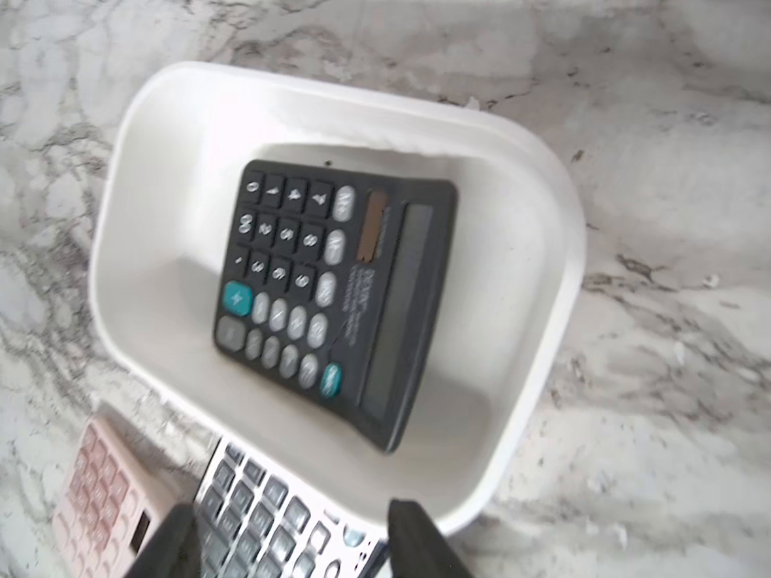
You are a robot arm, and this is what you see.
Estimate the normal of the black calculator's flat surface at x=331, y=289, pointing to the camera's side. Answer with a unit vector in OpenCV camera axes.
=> [-0.47, 0.02, -0.88]
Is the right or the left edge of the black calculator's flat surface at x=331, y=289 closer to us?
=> Right
